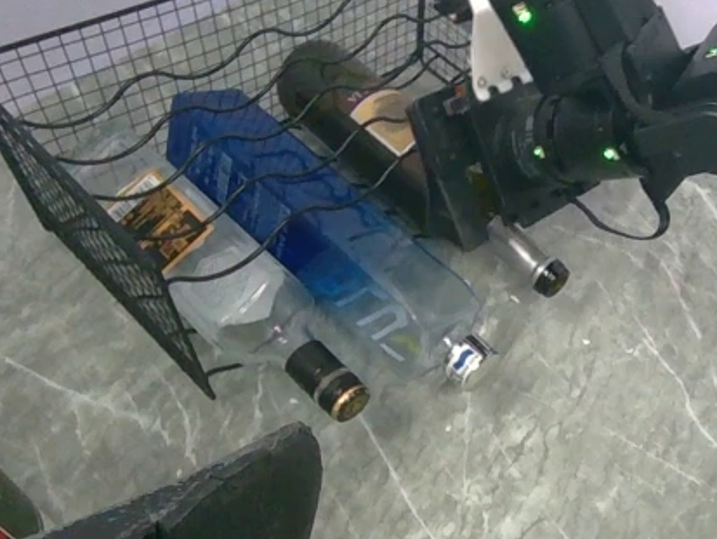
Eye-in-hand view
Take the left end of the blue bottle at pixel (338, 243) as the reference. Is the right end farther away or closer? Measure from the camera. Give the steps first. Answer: Ends: right (476, 372); left (179, 95)
Axis, left to right (right, down, forward): (0.65, 0.63, -0.42)
Result: closer
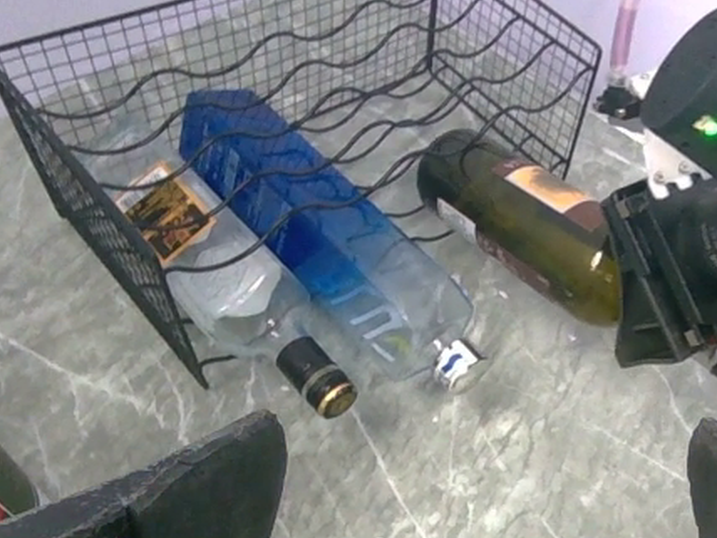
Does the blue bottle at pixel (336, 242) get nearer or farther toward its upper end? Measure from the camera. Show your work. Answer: Ends: upper (199, 88); lower (458, 378)
Axis, lower to upper (right, down, forward): (-0.59, -0.67, 0.44)
Result: farther
